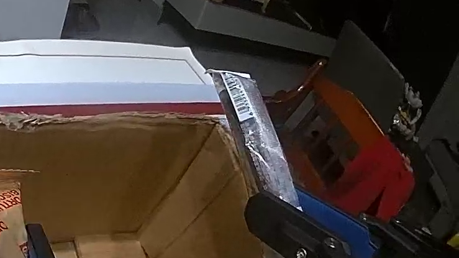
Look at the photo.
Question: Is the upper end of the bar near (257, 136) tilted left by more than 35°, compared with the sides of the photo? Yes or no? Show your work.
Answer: Ends: upper (223, 63); lower (283, 212)
Result: no

